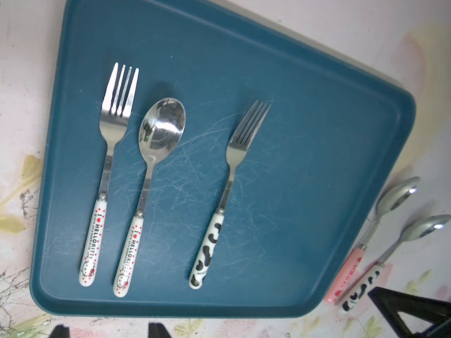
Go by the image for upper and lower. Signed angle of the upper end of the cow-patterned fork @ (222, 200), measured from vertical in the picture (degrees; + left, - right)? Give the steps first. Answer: Ends: upper (254, 100); lower (194, 289)
Result: -18
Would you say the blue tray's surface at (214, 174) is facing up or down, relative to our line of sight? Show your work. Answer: Normal (right, down, forward): x=0.60, y=0.21, z=-0.77
Result: down
